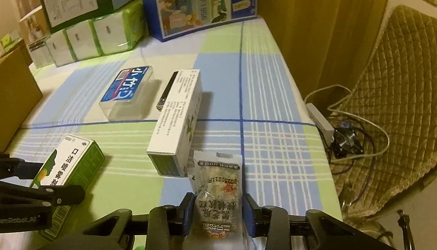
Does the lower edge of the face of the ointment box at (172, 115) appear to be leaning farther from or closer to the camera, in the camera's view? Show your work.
Normal (right, down, forward): (-0.03, -0.68, -0.73)
Result: Closer to the camera

